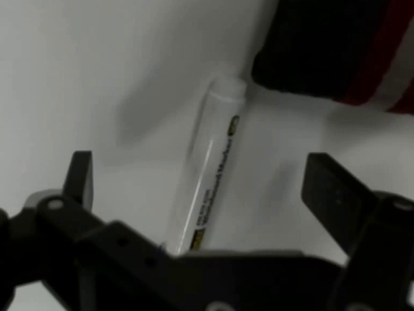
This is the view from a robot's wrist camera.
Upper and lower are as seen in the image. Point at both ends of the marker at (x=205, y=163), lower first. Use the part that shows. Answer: (x=178, y=255) and (x=233, y=74)
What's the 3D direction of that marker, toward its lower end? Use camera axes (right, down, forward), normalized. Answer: (-0.27, 0.87, 0.41)
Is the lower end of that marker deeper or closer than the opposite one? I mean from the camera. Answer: deeper
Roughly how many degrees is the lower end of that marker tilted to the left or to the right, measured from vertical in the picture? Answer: 17° left
